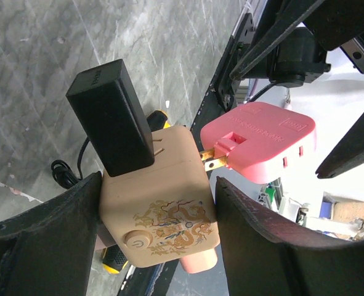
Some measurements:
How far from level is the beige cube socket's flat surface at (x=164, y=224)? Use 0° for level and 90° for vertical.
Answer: 52°.
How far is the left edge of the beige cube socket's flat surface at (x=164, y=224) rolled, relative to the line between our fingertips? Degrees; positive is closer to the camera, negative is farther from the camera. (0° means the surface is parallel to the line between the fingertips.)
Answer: 5
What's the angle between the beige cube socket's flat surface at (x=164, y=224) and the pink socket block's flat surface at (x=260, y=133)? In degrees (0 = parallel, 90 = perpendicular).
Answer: 84°.
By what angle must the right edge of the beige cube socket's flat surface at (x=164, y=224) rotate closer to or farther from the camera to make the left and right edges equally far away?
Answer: Turn it closer to the camera by 5°.
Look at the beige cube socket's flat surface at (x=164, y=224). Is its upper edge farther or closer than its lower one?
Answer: Closer.
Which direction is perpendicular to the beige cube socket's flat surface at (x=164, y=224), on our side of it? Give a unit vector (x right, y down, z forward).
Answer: [0.11, 0.46, -0.88]
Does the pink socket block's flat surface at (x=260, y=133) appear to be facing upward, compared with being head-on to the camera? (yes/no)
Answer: Yes.
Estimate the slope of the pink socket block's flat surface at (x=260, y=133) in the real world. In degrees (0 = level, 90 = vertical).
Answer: 86°.
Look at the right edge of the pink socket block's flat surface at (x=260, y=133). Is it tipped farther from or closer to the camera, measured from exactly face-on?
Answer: Closer.
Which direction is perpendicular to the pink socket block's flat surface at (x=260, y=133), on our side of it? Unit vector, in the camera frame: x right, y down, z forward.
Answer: [-0.29, -0.78, -0.56]
